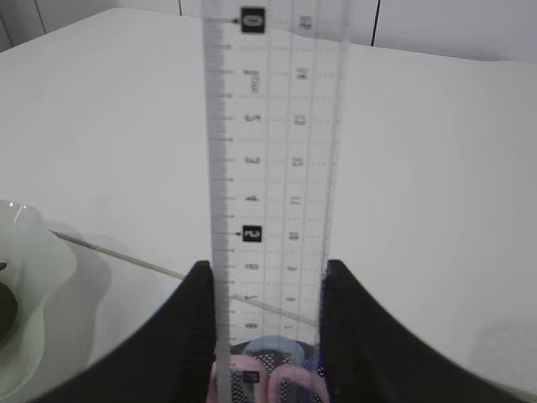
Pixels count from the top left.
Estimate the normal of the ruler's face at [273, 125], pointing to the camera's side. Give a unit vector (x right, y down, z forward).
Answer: [-0.03, 0.39, -0.92]
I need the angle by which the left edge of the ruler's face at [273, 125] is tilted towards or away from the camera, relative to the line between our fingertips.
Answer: 3° away from the camera.
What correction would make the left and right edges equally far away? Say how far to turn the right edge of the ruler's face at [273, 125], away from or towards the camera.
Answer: Turn it 1° away from the camera.
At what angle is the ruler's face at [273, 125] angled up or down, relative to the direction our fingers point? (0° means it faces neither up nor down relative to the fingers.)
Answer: 3° up.
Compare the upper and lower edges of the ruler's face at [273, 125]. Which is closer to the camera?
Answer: The upper edge.
